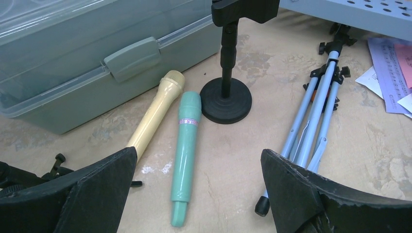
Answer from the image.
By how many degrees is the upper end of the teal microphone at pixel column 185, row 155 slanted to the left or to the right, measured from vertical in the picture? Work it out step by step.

Ends: upper column 192, row 91; lower column 176, row 226
Result: To the right by 7 degrees.

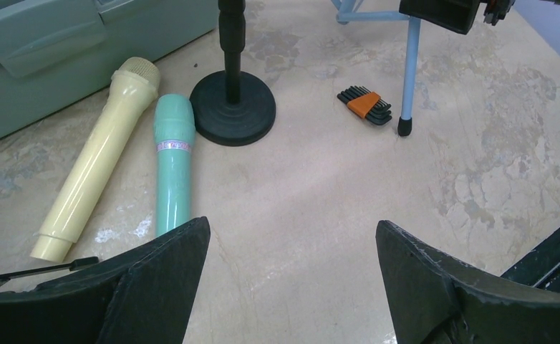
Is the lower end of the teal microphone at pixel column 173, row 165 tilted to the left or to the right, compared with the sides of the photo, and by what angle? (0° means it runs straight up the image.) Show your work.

Ends: lower column 172, row 236; upper column 175, row 94
Result: To the left by 1 degree.

